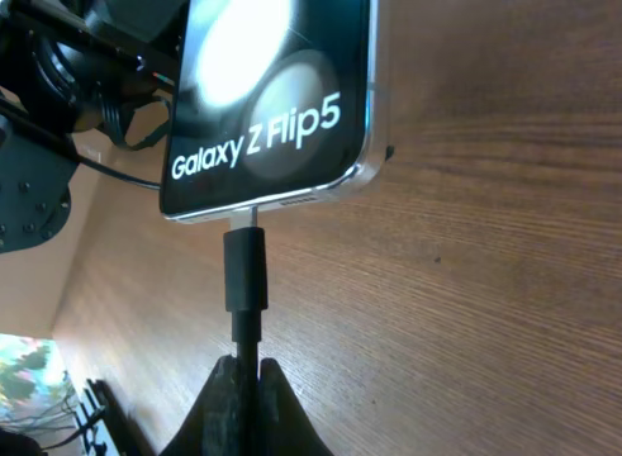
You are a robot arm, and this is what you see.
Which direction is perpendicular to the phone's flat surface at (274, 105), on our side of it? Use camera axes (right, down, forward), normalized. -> x=-0.62, y=-0.16, z=-0.77
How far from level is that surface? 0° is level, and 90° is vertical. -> 9°
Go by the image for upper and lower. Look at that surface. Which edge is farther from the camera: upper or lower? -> the upper edge
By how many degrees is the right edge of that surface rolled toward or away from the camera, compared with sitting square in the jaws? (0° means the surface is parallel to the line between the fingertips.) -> 46° toward the camera
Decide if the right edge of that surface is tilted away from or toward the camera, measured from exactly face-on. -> toward the camera
